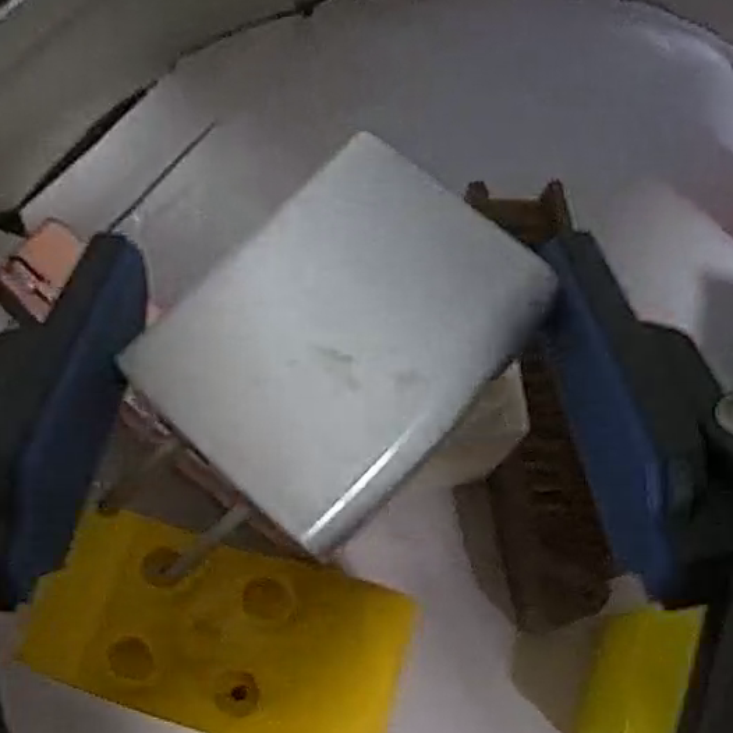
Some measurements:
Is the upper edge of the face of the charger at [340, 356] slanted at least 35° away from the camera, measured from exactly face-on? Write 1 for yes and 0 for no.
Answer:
0
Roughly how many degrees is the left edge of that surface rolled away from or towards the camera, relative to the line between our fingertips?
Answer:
2° away
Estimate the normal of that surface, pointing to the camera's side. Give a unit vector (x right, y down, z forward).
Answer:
(0.01, -0.21, -0.98)
